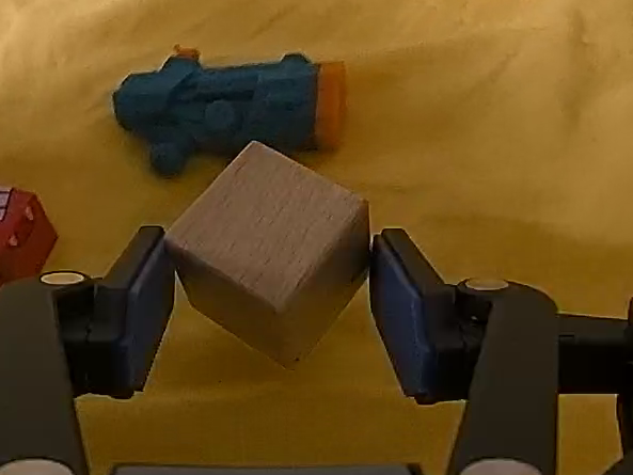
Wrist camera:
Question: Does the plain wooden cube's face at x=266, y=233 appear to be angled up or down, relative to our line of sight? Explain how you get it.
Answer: Normal (right, down, forward): [-0.11, -0.53, -0.84]
Result: Up.

